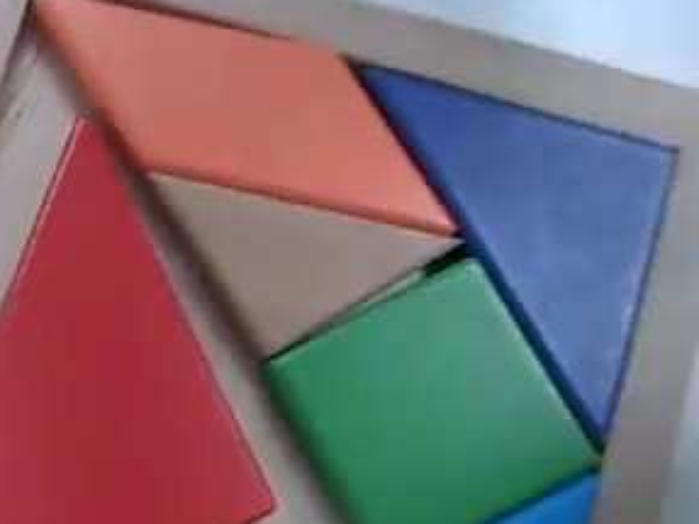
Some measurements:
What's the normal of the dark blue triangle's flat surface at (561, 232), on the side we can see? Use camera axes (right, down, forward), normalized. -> [0.30, -0.21, -0.93]
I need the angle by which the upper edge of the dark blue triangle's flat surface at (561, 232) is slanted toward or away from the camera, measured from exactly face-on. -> 14 degrees away from the camera
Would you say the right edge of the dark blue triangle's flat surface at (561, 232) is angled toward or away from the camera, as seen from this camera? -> away from the camera
